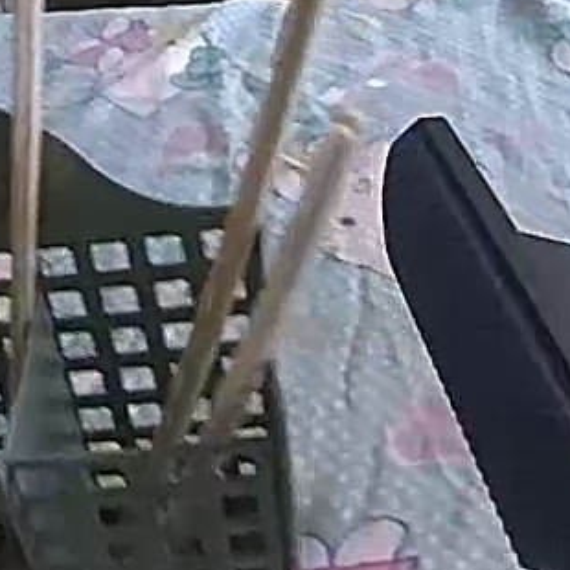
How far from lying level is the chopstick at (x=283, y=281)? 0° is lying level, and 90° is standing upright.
68°

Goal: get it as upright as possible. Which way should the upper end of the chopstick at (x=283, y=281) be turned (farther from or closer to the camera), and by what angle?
turn it 8° farther from the camera

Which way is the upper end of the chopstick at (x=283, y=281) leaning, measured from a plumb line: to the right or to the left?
right

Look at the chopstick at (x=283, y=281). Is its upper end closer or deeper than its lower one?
closer

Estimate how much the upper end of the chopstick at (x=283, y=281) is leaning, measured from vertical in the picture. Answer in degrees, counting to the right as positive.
23

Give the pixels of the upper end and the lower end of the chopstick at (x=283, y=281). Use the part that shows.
(x=349, y=114) and (x=210, y=445)

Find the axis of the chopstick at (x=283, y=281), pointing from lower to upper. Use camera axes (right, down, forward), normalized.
x=0.27, y=-0.68, z=-0.69

